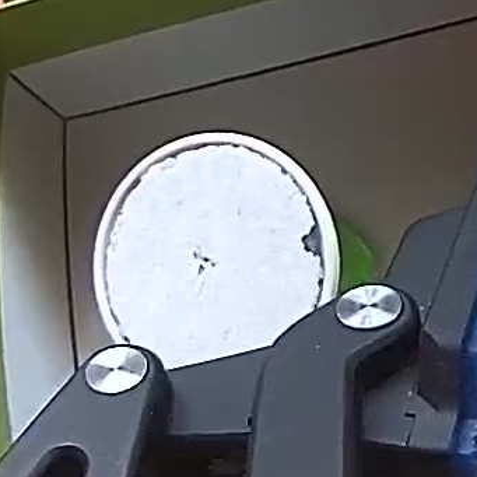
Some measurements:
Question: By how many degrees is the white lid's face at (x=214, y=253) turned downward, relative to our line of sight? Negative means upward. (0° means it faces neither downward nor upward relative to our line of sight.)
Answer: -15

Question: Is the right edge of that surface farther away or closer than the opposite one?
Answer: Closer.

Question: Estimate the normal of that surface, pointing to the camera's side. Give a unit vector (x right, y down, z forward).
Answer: [-0.38, -0.25, -0.89]

